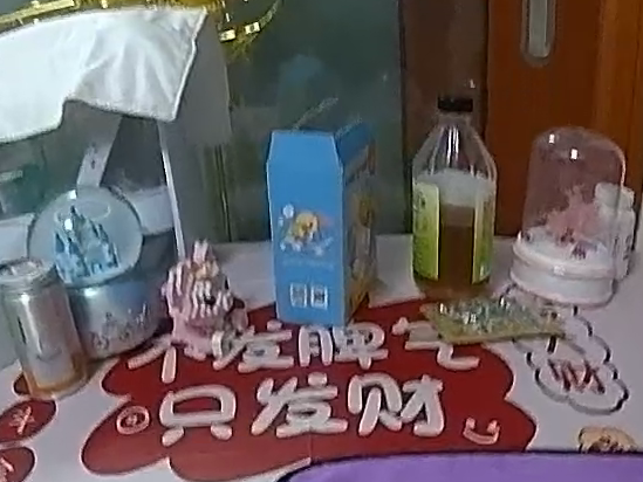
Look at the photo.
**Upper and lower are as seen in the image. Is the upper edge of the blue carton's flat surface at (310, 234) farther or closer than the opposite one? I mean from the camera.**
Closer.

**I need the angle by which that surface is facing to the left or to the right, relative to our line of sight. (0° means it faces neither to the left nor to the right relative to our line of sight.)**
19 deg to the left.

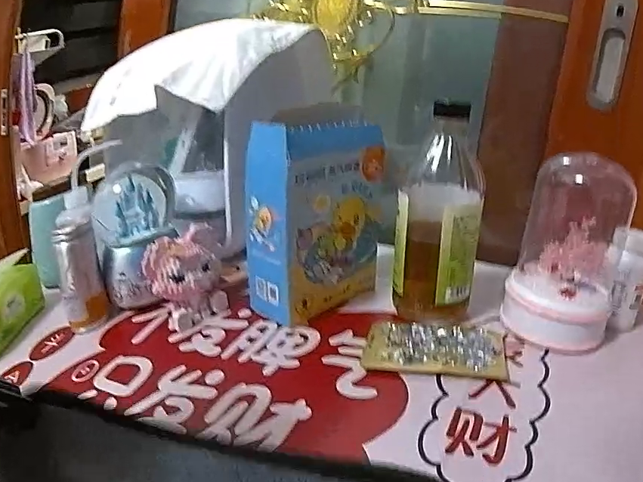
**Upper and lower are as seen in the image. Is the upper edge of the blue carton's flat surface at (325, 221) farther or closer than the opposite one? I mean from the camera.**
Closer.

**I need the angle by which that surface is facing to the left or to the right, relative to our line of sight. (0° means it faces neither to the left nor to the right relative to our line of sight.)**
46 deg to the right.

